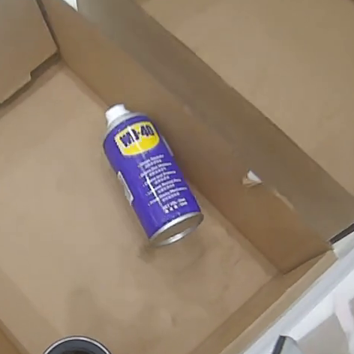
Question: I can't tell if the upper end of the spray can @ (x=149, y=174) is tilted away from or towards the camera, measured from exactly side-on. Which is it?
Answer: Away from the camera.

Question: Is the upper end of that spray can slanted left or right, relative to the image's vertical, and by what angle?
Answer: Left by 26°.

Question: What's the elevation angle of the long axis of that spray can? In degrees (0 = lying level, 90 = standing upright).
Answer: 1°.

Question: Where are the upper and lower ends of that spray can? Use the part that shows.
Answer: (x=115, y=104) and (x=180, y=239)

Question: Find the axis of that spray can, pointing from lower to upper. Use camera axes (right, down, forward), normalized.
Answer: x=-0.44, y=-0.82, z=0.36

